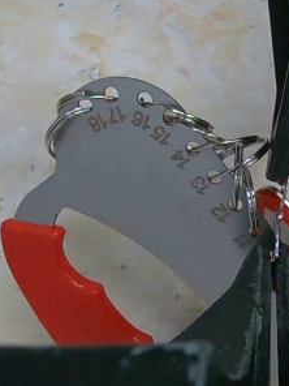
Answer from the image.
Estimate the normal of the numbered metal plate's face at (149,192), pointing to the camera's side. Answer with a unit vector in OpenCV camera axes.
[-0.33, 0.38, -0.87]
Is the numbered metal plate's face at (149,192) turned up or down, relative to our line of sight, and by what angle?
down by 23 deg
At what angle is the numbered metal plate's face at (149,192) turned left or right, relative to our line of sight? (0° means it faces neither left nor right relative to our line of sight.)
left by 20 deg
